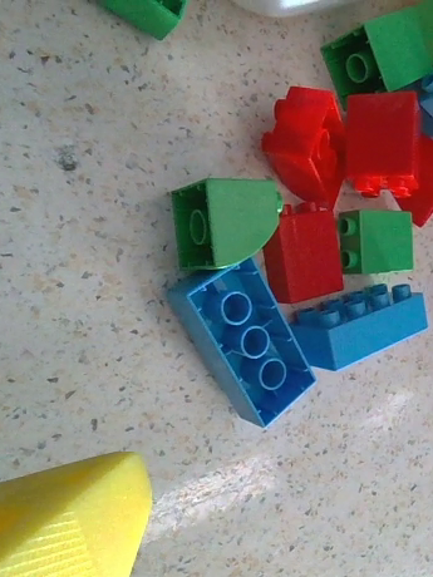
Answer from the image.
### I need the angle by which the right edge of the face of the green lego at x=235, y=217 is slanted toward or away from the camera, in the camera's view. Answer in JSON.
{"direction": "away", "degrees": 28}

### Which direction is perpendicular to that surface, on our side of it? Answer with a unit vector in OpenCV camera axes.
(0.43, 0.01, -0.90)

